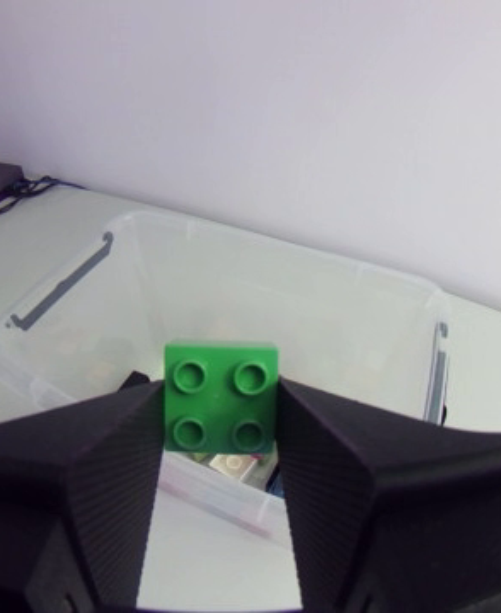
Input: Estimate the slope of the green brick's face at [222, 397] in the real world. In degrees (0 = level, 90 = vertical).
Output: 45 deg.
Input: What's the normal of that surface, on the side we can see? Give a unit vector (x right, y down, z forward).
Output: [0.06, -0.03, -1.00]
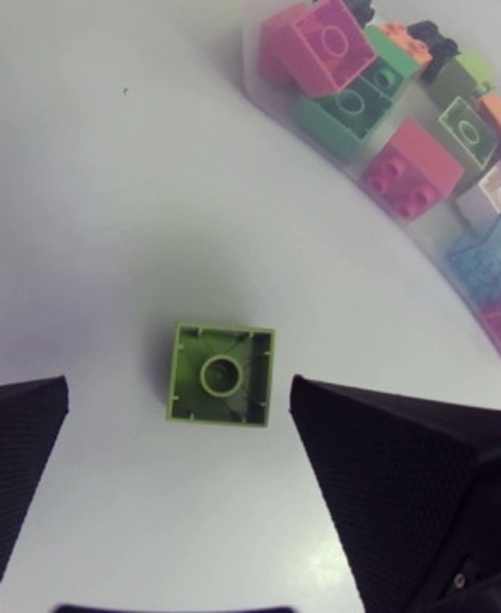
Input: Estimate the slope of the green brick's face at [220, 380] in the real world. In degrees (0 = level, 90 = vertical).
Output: 1 deg.
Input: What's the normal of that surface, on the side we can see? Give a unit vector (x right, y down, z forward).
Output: [0.15, -0.20, -0.97]
